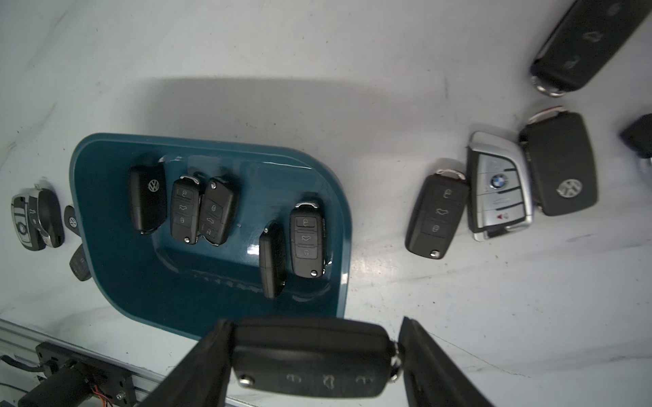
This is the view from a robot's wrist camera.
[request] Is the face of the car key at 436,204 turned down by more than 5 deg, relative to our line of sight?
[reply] Yes
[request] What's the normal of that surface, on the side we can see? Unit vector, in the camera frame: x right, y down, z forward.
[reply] (-0.18, 0.22, -0.96)
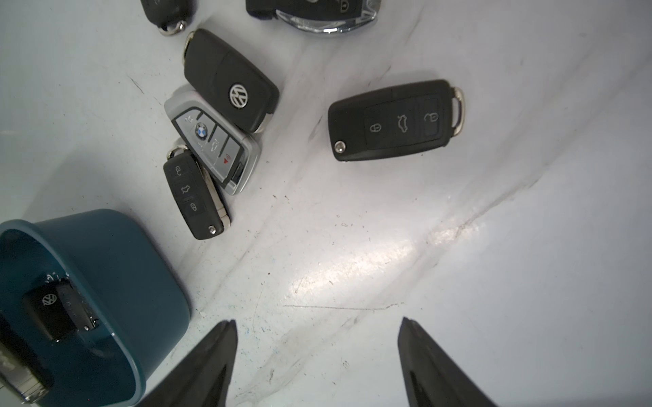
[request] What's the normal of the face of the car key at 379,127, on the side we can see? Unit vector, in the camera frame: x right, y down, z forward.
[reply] (-0.26, 0.33, -0.91)
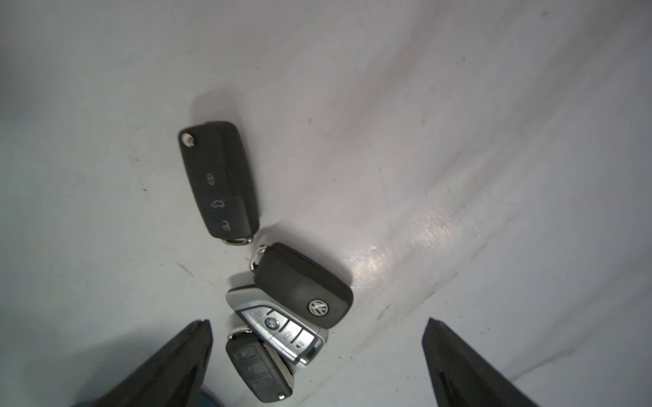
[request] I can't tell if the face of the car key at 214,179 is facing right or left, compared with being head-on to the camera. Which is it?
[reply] Left
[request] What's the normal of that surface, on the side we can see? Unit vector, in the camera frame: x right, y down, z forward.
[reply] (-0.13, 0.38, -0.92)
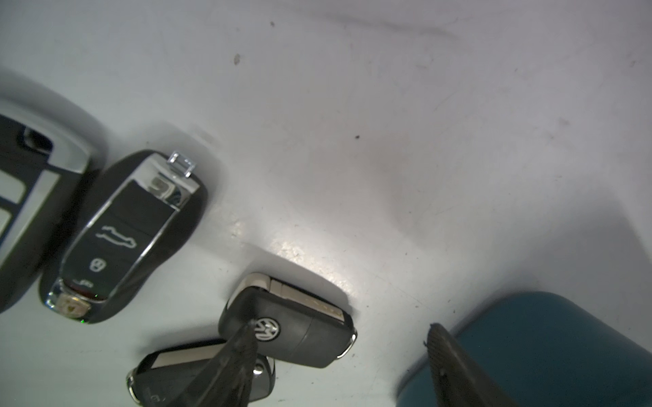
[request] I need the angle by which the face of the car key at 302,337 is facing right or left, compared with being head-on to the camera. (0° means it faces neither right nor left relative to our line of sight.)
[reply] 6 deg right
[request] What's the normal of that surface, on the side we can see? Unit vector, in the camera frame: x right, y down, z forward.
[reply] (0.13, 0.40, -0.91)
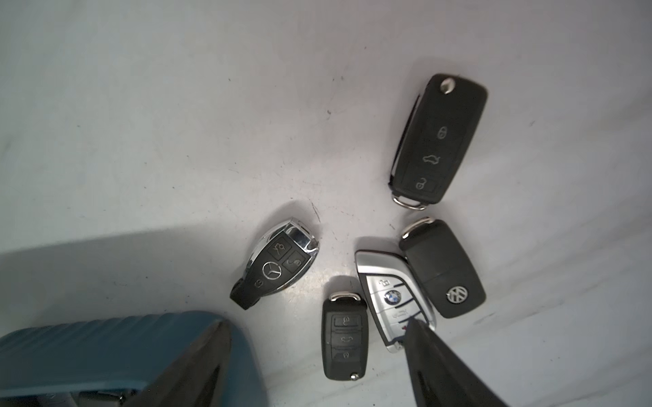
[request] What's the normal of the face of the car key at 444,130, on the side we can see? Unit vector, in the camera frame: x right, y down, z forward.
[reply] (-0.05, 0.28, -0.96)
